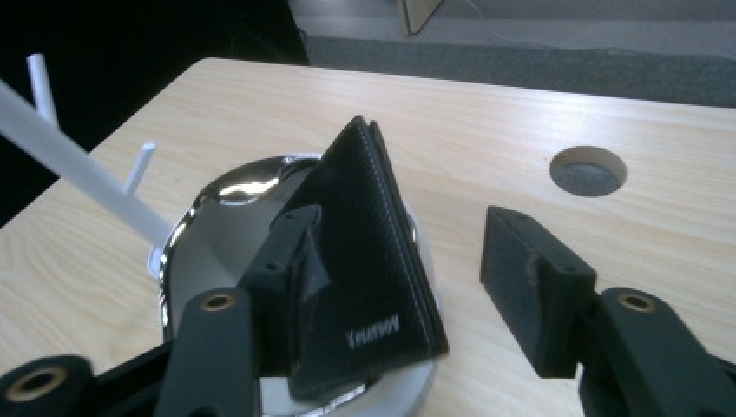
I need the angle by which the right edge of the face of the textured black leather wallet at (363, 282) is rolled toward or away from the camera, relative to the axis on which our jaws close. 42 degrees toward
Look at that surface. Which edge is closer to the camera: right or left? right
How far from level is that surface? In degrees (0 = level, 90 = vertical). 38 degrees
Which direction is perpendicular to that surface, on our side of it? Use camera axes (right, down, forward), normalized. [-0.66, -0.07, -0.75]
